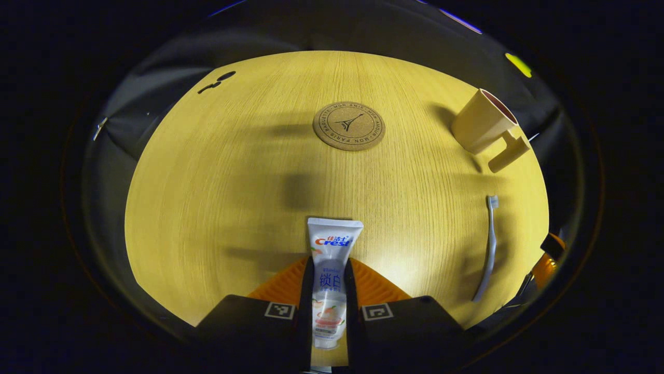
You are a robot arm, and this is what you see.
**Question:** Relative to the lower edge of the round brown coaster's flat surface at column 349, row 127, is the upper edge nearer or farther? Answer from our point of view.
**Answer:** Farther.

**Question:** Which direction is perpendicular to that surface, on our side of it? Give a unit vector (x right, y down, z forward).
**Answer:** (0.03, -0.34, -0.94)

